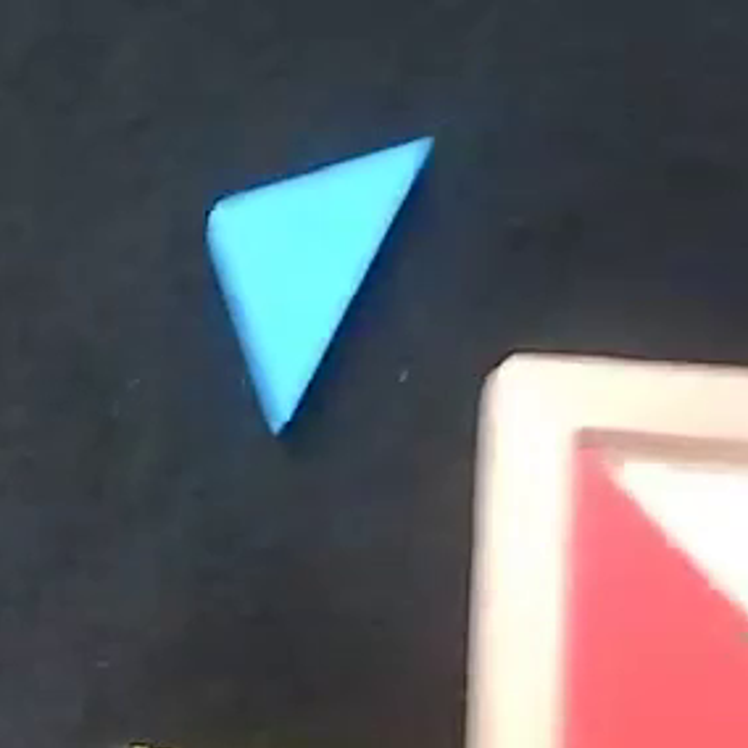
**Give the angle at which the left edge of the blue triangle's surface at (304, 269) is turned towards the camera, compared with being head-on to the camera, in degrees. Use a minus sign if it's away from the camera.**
5

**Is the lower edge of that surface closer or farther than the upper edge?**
closer

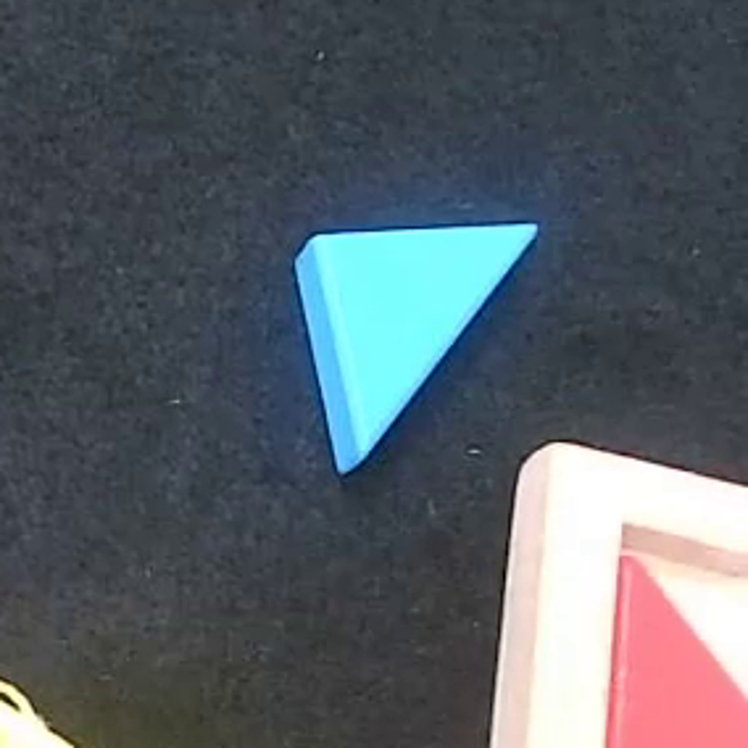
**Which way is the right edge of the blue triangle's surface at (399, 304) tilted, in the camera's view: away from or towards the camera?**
away from the camera

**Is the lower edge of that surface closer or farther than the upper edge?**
closer

